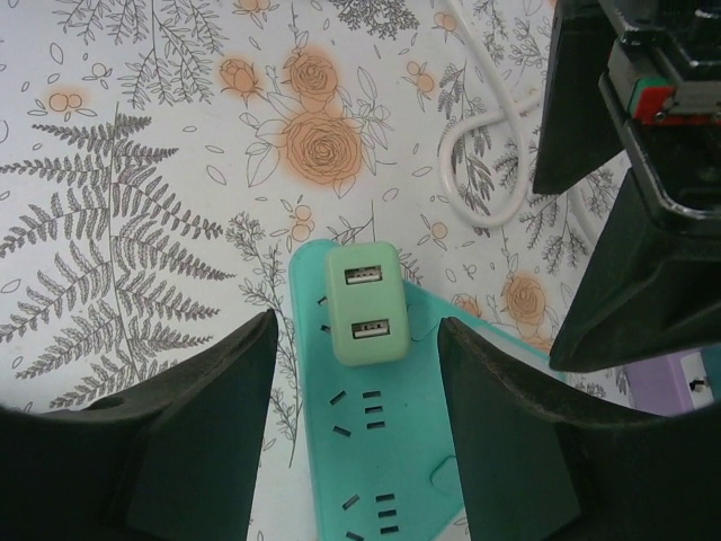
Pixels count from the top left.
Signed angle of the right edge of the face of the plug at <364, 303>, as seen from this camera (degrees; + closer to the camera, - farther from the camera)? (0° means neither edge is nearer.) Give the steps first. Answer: Normal (right, down, forward): [0.09, -0.17, -0.98]
Result: -6
